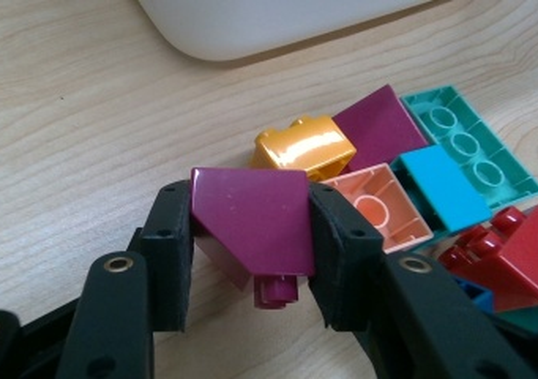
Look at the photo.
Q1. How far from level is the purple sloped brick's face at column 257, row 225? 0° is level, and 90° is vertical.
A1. 11 degrees

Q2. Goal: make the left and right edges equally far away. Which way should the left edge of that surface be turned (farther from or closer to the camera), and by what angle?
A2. Turn it 6 degrees farther from the camera

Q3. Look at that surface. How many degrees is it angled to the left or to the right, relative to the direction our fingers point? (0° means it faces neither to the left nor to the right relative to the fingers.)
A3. 2 degrees to the left

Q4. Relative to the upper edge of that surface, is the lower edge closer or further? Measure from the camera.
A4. Closer

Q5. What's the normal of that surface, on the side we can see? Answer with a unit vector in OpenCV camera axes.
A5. x=0.12, y=-0.32, z=-0.94

